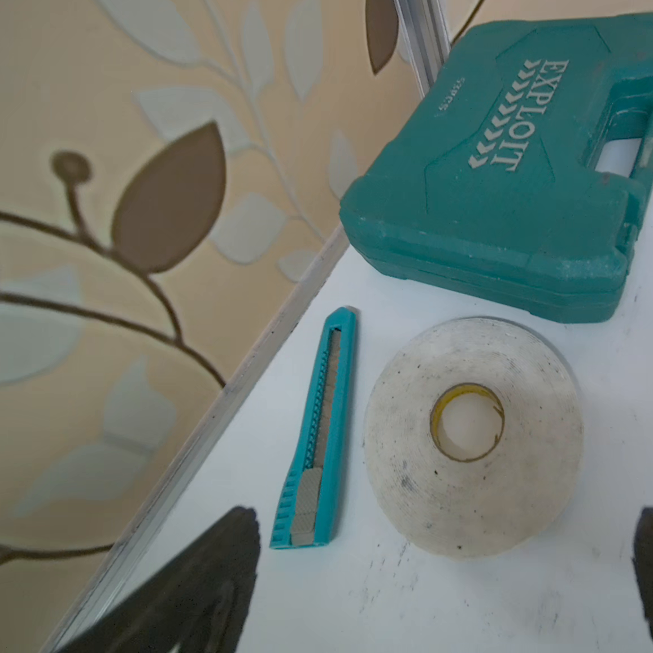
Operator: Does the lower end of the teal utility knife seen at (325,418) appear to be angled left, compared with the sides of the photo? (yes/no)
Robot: Yes
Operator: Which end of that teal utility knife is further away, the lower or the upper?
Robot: Upper
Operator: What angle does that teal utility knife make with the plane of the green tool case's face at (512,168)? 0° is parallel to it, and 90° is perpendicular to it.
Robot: 3°
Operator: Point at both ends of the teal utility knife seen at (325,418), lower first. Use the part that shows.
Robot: (302,550) and (344,306)
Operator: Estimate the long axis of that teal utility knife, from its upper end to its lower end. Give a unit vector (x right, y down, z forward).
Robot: [-0.17, 0.83, -0.54]
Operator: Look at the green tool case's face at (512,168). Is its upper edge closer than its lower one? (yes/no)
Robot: No
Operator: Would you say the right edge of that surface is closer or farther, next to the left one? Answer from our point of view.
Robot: Closer
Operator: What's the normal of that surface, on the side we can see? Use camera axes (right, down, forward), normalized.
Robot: [-0.47, -0.50, -0.73]
